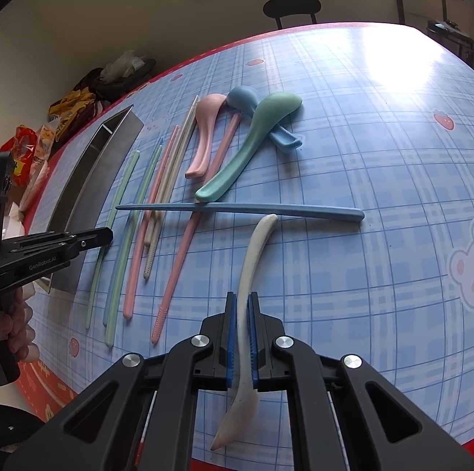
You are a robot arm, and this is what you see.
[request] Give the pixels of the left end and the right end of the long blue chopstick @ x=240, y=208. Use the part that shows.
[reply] x=116, y=207 and x=364, y=215
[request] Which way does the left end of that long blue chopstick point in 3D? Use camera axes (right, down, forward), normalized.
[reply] (-0.92, -0.08, 0.39)
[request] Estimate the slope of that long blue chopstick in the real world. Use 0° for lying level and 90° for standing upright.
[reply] 2 degrees
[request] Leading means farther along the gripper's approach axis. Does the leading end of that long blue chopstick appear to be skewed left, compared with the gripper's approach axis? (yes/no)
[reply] yes
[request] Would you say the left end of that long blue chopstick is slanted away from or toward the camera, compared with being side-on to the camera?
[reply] away
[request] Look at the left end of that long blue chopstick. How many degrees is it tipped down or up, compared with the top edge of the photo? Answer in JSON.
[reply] {"direction": "up", "degrees": 2}
